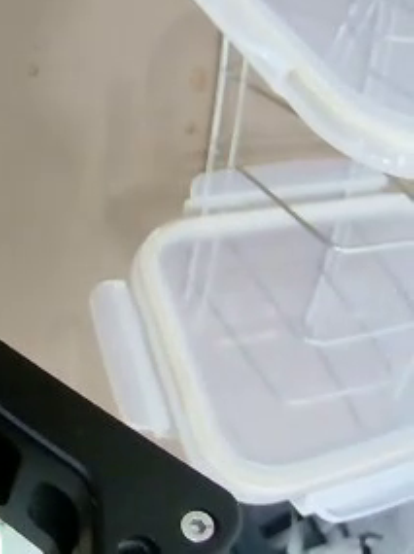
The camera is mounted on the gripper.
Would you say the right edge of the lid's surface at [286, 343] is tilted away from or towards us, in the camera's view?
away
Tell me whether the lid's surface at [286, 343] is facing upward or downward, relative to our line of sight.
up
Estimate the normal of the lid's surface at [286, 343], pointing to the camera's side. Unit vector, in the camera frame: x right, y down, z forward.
x=0.33, y=-0.70, z=-0.63
